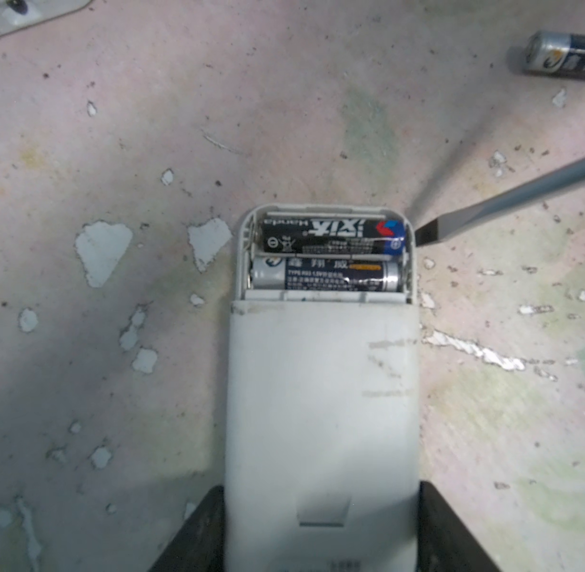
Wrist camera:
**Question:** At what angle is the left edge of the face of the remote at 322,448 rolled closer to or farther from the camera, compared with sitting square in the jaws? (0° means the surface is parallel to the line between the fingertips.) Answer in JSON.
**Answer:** {"direction": "closer", "degrees": 1}

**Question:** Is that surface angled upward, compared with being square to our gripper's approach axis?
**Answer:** Yes.

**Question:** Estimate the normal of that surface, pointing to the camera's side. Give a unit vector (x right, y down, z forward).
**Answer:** x=-0.06, y=-0.16, z=-0.98

